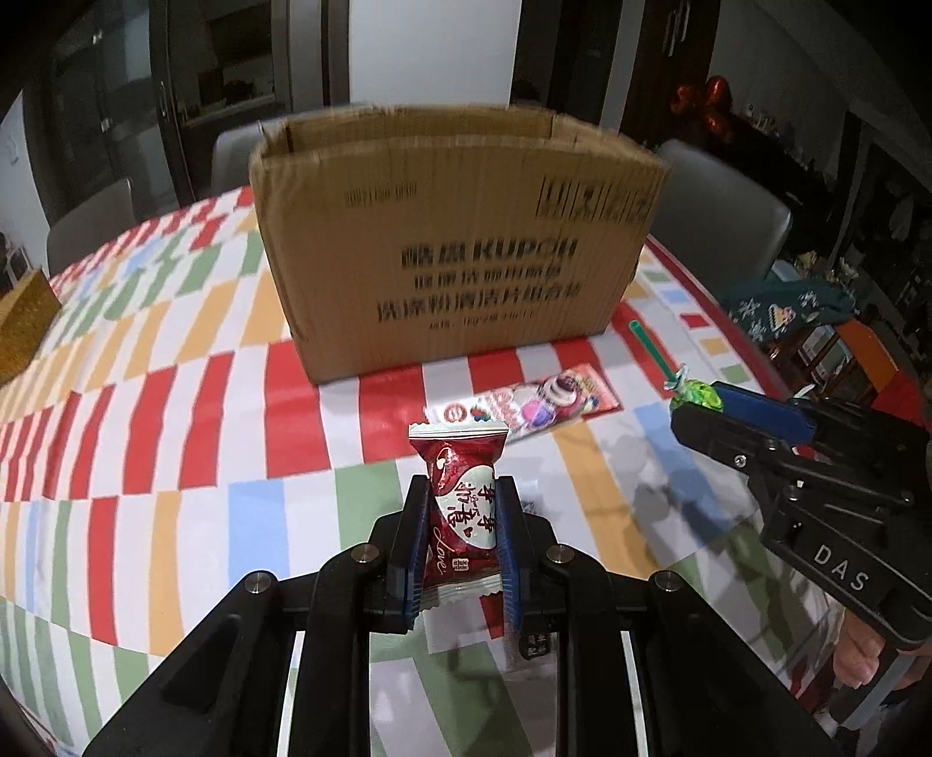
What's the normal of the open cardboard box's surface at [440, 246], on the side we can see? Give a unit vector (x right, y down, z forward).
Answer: (0.29, 0.77, -0.57)
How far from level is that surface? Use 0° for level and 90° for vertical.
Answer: 89 deg
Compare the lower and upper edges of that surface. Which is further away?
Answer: lower
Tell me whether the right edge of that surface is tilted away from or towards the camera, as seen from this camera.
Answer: away
